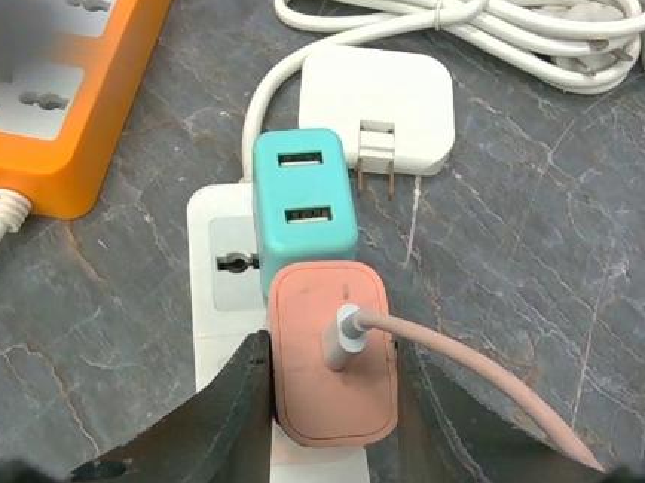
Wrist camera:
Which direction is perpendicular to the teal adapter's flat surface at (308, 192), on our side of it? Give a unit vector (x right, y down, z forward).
x=0.04, y=-0.44, z=-0.89
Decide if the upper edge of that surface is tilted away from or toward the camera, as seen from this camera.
Away from the camera
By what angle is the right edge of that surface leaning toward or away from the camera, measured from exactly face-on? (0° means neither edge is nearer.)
Away from the camera by 1 deg
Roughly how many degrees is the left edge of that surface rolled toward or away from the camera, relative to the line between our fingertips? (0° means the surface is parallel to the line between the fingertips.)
Toward the camera by 4 deg
